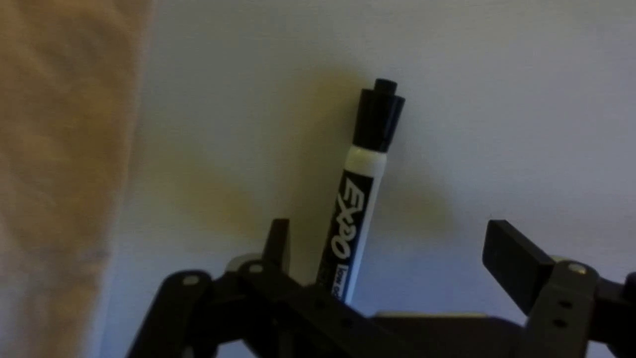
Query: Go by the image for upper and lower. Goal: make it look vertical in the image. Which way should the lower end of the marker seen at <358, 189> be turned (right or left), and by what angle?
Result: Turn it 14° right
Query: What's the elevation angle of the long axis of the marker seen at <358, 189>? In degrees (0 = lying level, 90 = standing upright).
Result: 1°
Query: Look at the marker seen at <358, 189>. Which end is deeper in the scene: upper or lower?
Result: The lower end
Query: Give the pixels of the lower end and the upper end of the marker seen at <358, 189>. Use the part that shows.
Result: <331, 299> and <386, 79>
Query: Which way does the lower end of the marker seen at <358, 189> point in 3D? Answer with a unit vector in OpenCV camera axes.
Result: (-0.22, 0.96, 0.17)
